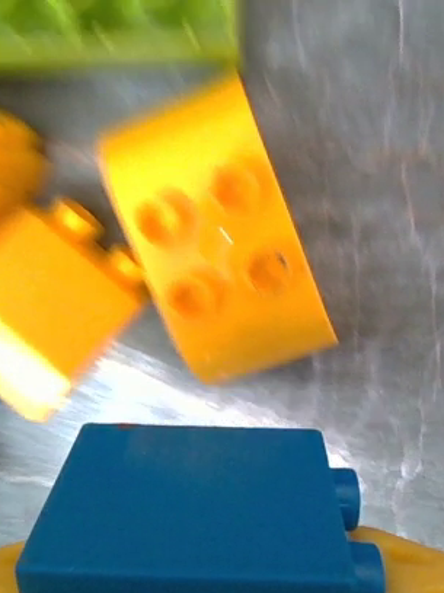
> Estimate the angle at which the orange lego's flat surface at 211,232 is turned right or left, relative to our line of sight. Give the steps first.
Normal (right, down, forward): x=-0.14, y=0.15, z=-0.98
Result: left by 9°
